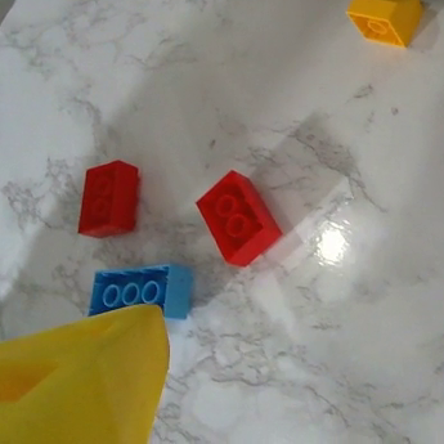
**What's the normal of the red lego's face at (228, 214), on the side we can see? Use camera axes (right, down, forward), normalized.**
x=-0.53, y=-0.18, z=-0.83

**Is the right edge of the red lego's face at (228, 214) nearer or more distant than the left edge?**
Nearer

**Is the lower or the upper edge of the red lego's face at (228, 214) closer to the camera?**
Lower

